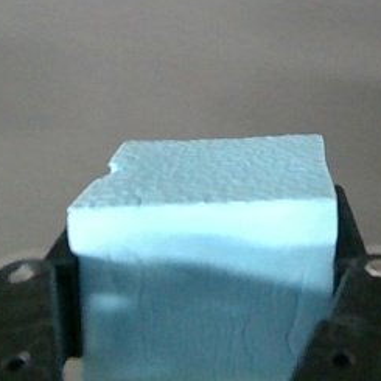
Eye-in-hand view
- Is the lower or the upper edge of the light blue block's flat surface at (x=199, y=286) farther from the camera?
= lower
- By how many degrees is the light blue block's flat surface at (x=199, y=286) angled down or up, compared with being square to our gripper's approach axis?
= 0 deg
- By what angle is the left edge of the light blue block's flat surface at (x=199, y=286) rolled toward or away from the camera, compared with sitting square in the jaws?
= away by 1 deg
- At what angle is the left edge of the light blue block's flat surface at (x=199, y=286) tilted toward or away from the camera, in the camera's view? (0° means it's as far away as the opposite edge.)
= away by 6 deg
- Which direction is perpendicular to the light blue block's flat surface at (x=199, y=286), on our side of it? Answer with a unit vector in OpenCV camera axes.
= [-0.11, 0.37, -0.92]
